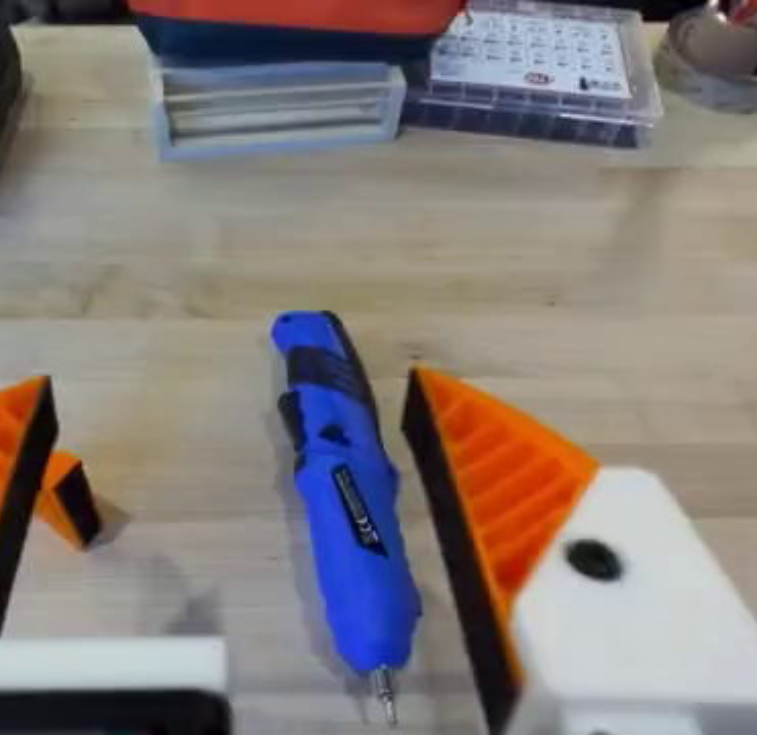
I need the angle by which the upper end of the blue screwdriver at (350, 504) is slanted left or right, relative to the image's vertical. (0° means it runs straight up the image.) Left by 11 deg
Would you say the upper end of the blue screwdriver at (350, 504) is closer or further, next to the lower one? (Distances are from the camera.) Further
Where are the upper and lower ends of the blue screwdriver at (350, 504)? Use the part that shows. (310, 307) and (394, 725)
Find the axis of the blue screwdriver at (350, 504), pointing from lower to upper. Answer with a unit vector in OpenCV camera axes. [-0.20, -0.84, 0.50]
